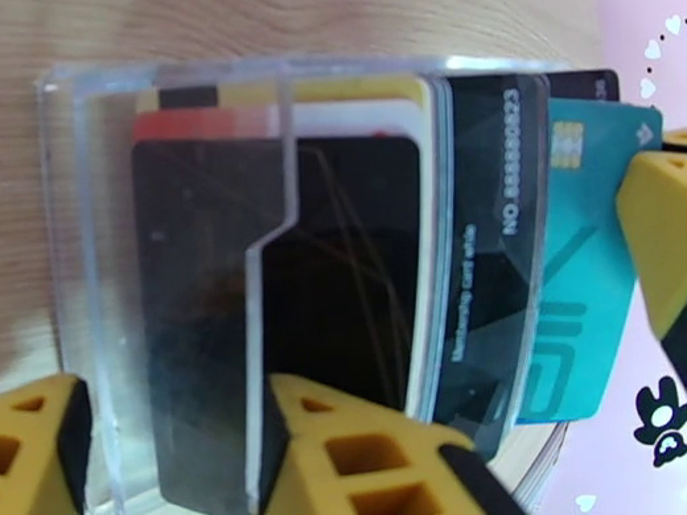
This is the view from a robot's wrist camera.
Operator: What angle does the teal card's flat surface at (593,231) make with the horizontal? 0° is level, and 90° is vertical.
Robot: 61°
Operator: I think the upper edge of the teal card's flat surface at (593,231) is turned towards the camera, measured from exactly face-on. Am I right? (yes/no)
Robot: Yes
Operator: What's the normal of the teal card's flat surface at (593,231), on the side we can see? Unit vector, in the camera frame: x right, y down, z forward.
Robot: (-0.15, 0.27, -0.95)
